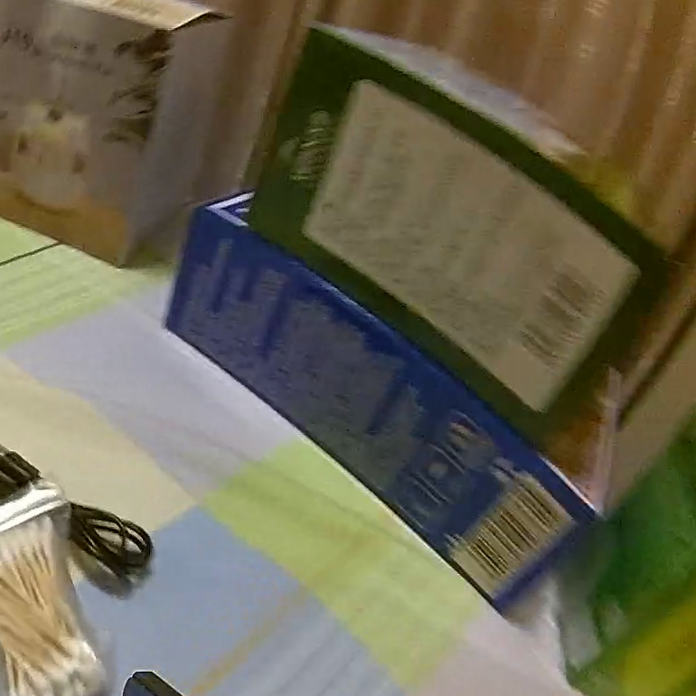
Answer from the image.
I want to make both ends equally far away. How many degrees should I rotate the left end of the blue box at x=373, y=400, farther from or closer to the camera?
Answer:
turn it closer to the camera by 6 deg
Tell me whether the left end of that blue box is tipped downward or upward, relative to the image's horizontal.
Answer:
upward
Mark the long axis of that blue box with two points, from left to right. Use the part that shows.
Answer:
x=169, y=251 and x=553, y=573
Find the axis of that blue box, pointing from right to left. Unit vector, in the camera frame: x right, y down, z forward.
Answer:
[-0.80, -0.58, 0.16]
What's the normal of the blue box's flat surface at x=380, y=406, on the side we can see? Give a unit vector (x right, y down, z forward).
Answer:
[-0.38, 0.29, -0.88]
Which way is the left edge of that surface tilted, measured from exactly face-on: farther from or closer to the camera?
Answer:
farther from the camera
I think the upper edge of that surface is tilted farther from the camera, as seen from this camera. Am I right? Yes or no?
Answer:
no
